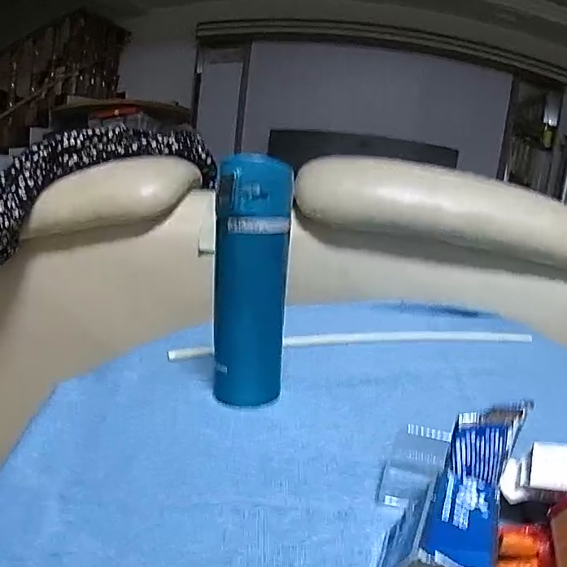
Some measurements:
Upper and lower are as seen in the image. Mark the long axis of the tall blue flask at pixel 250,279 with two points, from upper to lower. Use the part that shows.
256,153 and 248,408
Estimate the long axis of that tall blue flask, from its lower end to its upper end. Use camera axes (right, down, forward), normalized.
[0.04, -0.96, -0.27]
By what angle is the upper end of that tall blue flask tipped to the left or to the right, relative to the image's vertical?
2 degrees right
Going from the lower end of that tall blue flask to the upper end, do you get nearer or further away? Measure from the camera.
Nearer
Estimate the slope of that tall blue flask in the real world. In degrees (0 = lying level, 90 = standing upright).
87 degrees
